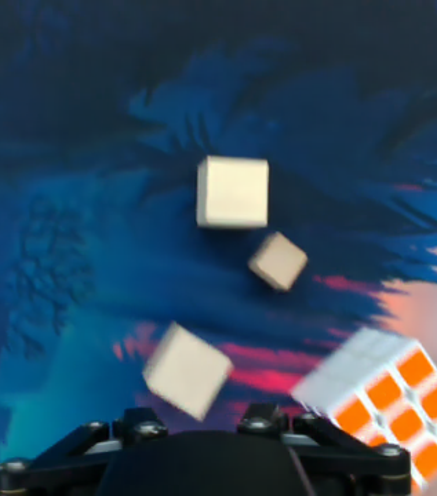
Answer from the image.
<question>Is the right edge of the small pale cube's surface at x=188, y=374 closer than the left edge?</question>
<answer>Nope.</answer>
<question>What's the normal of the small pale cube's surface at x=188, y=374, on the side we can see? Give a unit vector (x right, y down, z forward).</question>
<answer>[0.19, -0.03, -0.98]</answer>
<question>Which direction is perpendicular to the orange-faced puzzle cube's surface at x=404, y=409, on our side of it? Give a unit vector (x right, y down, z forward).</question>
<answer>[0.19, -0.04, -0.98]</answer>
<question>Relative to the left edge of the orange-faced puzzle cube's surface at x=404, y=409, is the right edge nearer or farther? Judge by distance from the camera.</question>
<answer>Farther.</answer>
